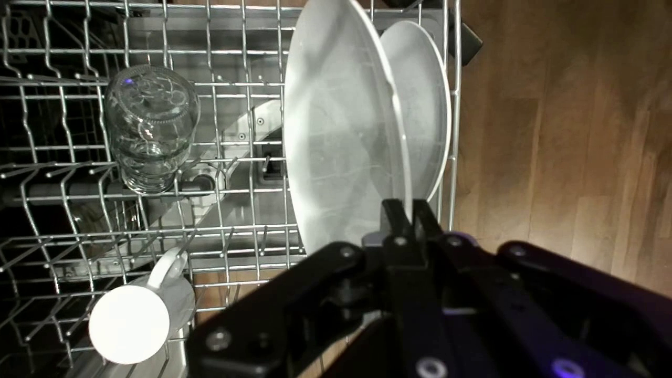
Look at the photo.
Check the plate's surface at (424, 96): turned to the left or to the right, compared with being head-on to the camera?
left

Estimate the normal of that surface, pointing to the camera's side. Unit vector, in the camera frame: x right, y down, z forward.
[-0.95, 0.12, -0.29]

